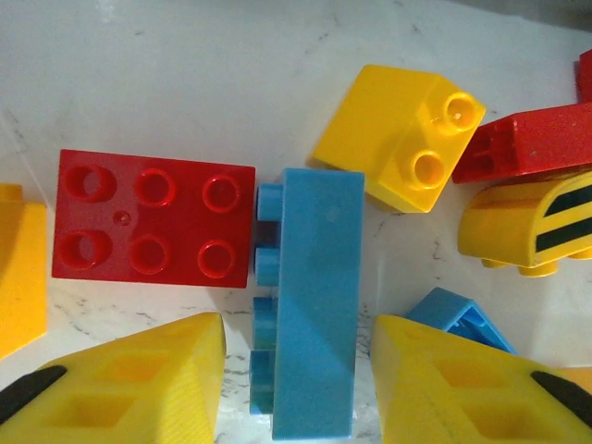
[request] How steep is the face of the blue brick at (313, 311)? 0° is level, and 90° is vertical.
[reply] 1 degree
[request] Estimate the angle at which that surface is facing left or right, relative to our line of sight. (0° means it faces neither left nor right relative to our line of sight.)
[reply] 10 degrees right
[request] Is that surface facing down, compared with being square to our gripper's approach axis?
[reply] no
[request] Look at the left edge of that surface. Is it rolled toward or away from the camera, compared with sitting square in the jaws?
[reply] toward
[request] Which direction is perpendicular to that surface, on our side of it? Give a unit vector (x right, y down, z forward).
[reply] [0.13, 0.05, -0.99]
